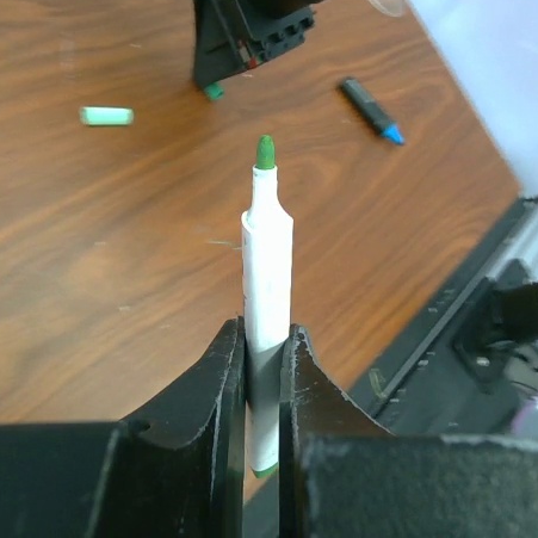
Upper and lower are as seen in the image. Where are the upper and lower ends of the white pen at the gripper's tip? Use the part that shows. (268, 136) and (263, 475)
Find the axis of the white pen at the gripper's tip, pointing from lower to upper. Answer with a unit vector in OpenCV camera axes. [0.02, -0.89, -0.46]
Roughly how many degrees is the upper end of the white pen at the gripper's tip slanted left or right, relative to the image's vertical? Right by 1 degree.
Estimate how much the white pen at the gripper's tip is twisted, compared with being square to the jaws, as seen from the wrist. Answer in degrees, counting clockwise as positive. 2
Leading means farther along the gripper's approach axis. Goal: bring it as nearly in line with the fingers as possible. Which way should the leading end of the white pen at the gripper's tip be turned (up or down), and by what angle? Turn it down by 67 degrees.
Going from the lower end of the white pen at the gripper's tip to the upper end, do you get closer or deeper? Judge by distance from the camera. Closer.
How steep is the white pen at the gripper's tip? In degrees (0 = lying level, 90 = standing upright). 40 degrees.
